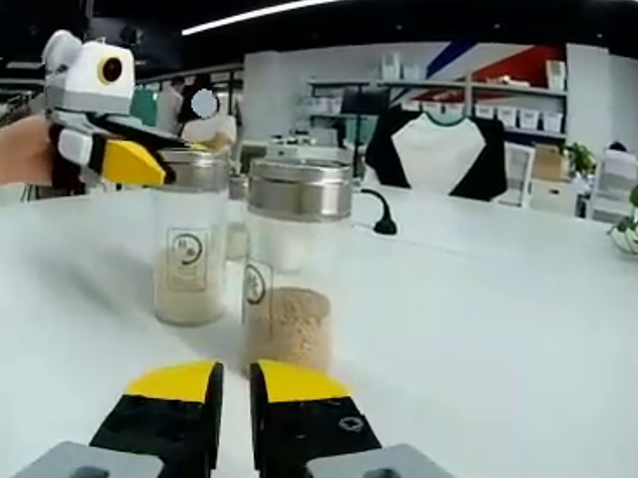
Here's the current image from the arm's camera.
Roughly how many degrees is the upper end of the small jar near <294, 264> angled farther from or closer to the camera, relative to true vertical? 3° farther
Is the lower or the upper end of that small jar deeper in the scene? Lower
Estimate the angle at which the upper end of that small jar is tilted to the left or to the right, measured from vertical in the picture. 7° right
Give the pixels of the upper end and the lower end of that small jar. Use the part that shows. <305, 160> and <279, 368>
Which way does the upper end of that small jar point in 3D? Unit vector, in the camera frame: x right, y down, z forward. [0.12, -0.97, -0.23]
